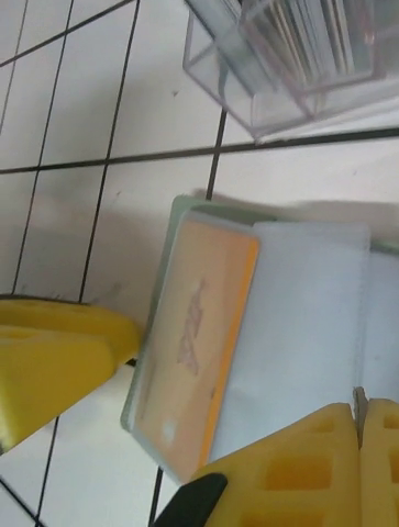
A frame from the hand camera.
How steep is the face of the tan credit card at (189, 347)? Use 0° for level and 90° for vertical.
5°
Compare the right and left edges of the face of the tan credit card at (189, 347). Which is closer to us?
right
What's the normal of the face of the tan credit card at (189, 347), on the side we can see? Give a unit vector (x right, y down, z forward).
(-0.85, -0.15, -0.51)
